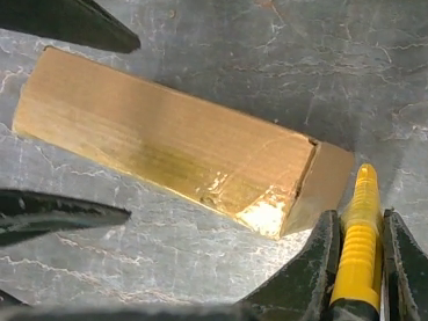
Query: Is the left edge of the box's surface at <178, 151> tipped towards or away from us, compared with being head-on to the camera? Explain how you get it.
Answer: Normal (right, down, forward): (-0.48, -0.10, -0.87)
Result: Away from us.
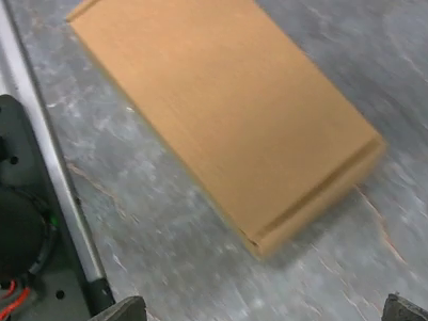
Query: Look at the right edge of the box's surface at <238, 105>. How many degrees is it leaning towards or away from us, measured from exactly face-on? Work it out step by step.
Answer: Normal (right, down, forward): (-0.16, -0.37, -0.91)
Result: 7° towards us.
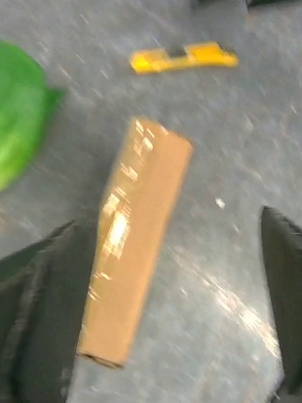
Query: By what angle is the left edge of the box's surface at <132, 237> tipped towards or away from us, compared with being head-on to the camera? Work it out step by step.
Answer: Normal (right, down, forward): (0.23, -0.20, -0.95)
Result: 10° towards us.
